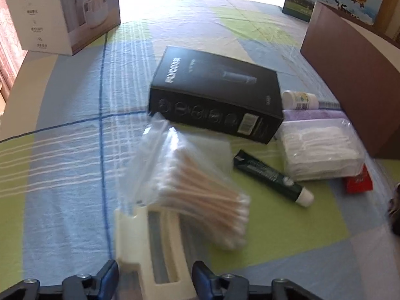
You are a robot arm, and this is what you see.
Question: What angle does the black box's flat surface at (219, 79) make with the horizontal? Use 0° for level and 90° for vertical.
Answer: 4°

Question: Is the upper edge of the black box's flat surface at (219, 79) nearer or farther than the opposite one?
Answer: Farther

